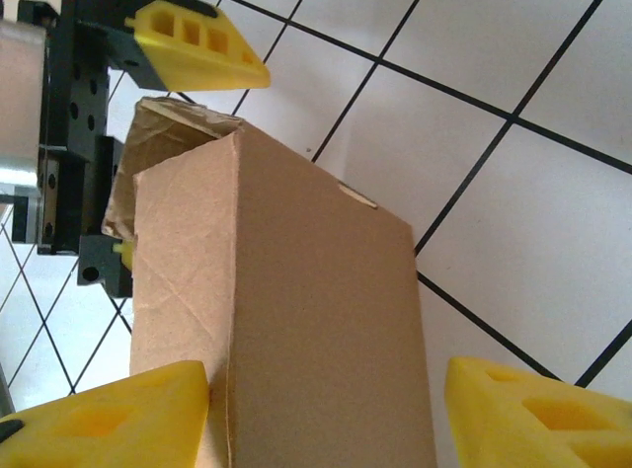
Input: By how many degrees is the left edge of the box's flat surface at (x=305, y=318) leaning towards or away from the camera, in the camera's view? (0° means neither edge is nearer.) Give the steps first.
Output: Normal (right, down, forward): [0.84, -0.21, -0.50]
Result: 56 deg towards
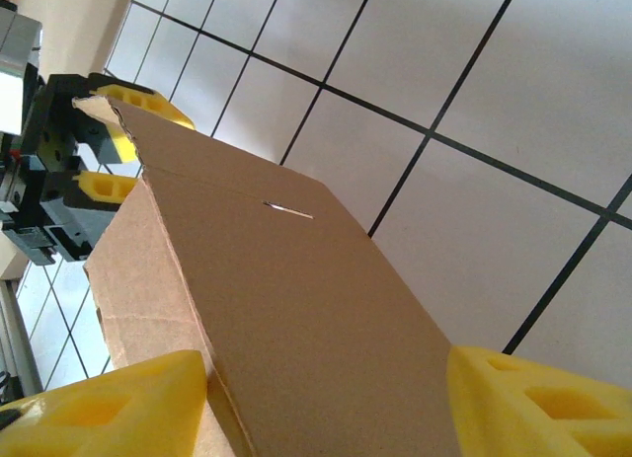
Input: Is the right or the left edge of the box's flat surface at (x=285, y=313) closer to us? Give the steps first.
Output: Normal (right, down, forward): [0.61, -0.70, -0.36]
Result: left
